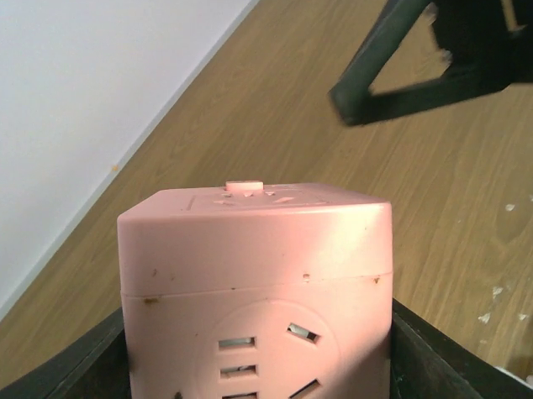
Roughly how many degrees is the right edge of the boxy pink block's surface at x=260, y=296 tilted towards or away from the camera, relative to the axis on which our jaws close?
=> away from the camera by 8°
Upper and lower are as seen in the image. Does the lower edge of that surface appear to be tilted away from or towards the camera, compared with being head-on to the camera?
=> away from the camera
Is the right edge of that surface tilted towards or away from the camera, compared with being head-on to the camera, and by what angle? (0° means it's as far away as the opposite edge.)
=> away from the camera by 8°
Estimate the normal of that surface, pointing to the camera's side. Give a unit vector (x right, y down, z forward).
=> (0.14, 0.10, -0.98)
